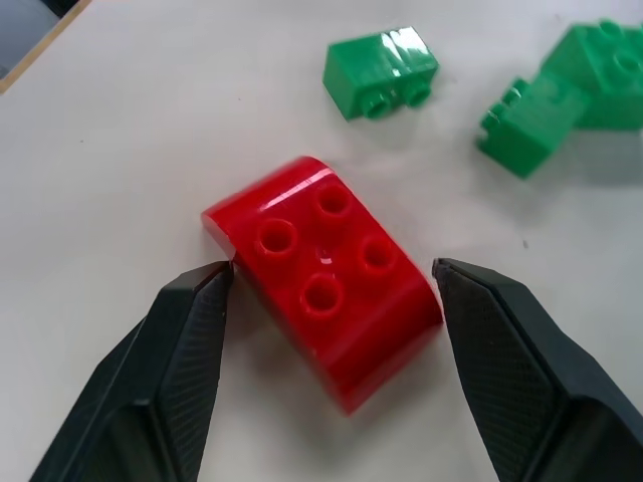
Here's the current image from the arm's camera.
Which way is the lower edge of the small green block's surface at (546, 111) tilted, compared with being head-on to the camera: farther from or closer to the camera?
Closer.
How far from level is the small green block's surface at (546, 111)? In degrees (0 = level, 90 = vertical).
5°.
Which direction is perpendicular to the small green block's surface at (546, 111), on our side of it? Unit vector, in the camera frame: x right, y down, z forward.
[0.10, -0.32, -0.94]
